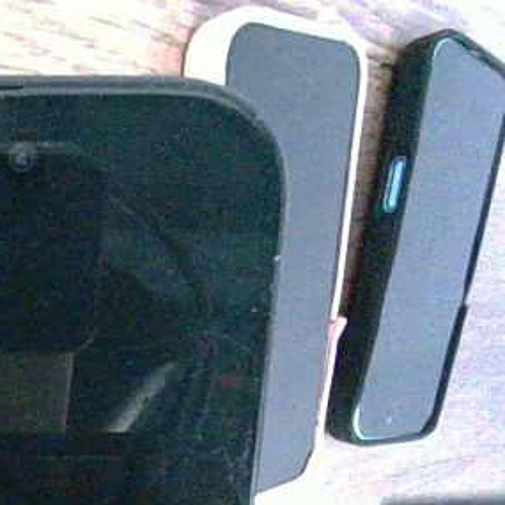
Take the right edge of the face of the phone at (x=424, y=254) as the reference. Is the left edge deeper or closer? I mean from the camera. closer
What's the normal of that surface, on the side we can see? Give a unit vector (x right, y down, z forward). (0.83, 0.05, -0.56)
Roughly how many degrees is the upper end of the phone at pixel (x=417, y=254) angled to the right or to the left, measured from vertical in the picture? 10 degrees to the right
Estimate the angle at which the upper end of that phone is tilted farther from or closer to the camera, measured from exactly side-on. 1 degree farther from the camera
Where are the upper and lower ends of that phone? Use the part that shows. (x=459, y=29) and (x=383, y=447)
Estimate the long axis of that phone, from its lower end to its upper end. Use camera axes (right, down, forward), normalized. (0.07, -1.00, 0.01)
